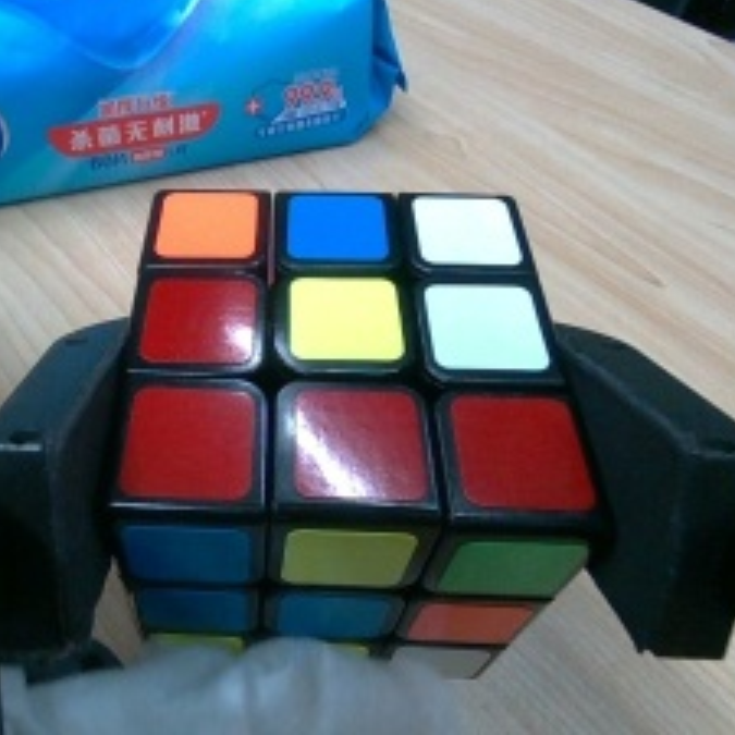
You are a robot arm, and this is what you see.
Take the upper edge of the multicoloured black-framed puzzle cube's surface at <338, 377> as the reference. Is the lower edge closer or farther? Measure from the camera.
Closer
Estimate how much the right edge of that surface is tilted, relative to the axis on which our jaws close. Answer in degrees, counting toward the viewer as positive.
0
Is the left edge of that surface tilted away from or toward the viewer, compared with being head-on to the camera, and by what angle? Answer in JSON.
{"direction": "toward", "degrees": 7}
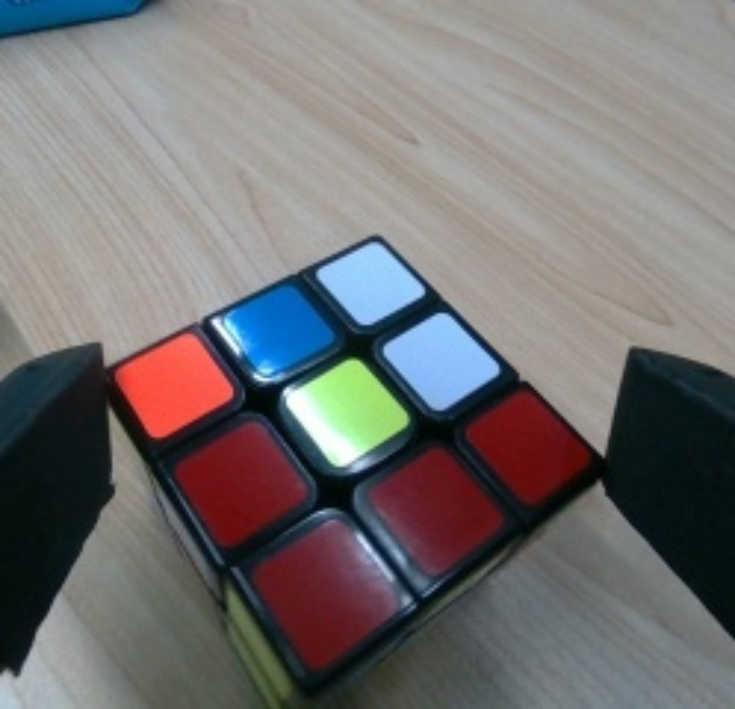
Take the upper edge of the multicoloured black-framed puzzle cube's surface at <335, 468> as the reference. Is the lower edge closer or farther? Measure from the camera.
Closer
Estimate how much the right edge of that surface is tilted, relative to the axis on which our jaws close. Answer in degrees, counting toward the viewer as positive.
-2
